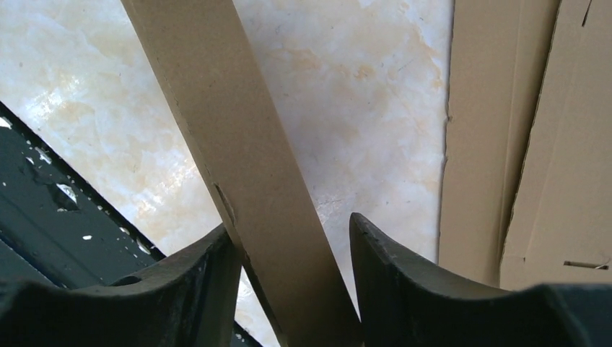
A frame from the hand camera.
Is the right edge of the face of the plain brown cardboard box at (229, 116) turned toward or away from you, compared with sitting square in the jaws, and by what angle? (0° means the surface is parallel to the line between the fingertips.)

away from me by 17°

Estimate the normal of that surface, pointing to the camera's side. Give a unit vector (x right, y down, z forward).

(0.29, 0.07, -0.95)

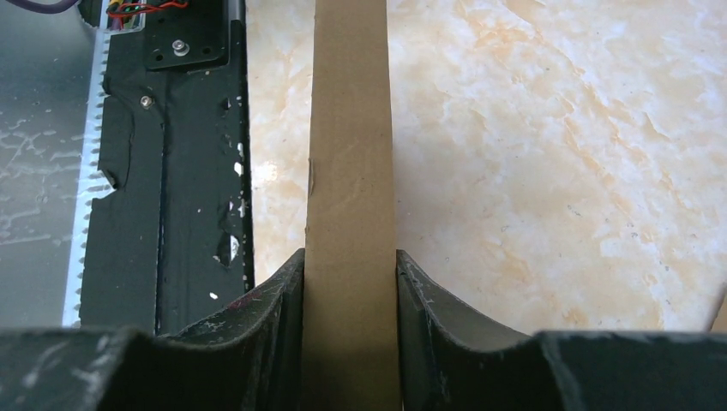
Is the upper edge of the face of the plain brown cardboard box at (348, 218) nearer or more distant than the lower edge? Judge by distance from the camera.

more distant

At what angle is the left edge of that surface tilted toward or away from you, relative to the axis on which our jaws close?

toward me by 5°

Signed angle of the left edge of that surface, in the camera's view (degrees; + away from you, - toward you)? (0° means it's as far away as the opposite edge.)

-3

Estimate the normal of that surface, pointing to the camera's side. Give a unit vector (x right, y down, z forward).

(0.10, -0.29, -0.95)

